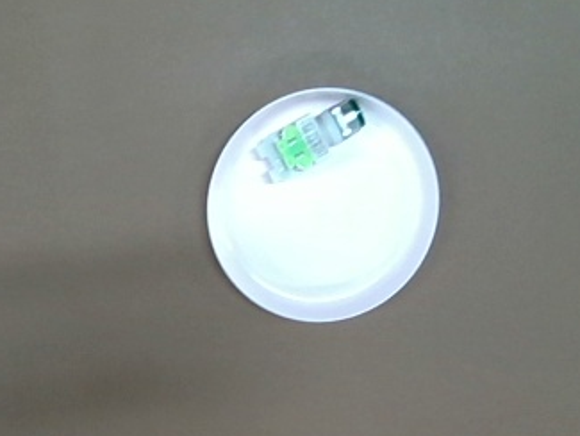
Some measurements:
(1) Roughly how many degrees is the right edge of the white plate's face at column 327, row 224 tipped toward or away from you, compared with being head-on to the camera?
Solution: 8 deg away
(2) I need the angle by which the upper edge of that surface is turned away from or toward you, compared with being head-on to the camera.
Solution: 6 deg toward
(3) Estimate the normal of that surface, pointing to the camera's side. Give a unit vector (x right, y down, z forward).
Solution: (0.08, 0.10, -0.99)
